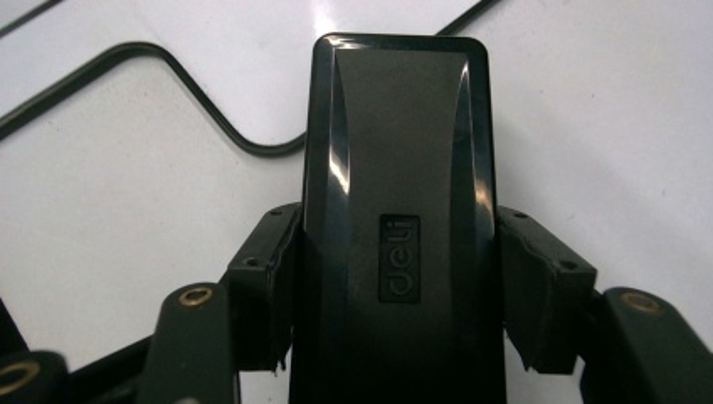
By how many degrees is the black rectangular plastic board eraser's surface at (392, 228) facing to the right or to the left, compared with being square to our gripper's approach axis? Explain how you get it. Normal (right, down, forward): [0.00, -0.16, -0.99]
Fingers: [-0.01, -0.31, 0.95]
Result: 0 deg
